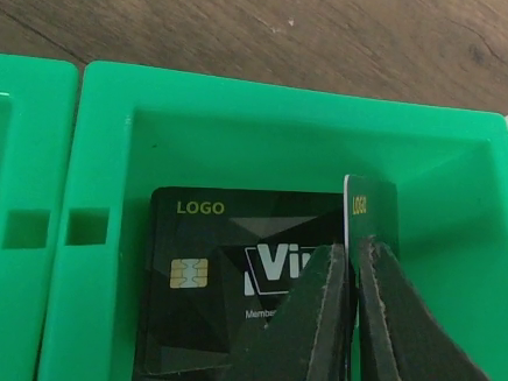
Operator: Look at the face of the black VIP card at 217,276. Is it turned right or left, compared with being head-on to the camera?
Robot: Right
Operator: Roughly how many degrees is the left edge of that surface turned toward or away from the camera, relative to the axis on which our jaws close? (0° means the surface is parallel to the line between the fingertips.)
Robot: 27 degrees toward the camera
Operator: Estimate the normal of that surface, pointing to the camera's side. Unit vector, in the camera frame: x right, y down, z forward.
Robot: [0.26, -0.21, -0.94]
